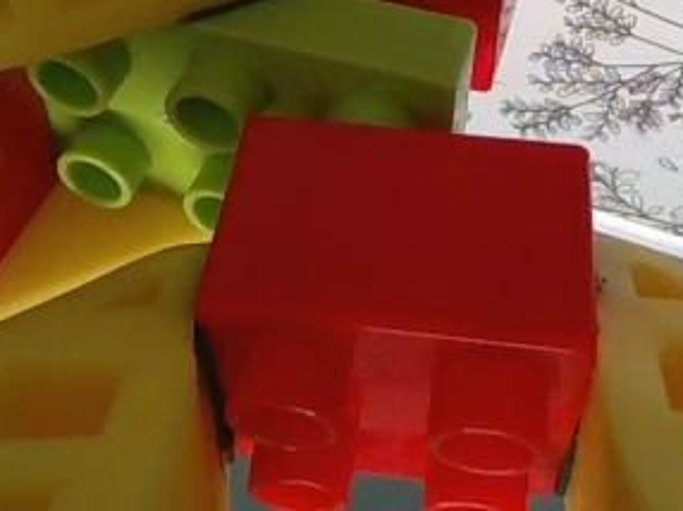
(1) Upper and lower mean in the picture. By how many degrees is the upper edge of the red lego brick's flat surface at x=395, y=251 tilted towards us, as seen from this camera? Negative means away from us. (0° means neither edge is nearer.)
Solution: -26
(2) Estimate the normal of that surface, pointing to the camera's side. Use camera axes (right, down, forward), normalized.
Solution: [-0.03, -0.44, -0.90]
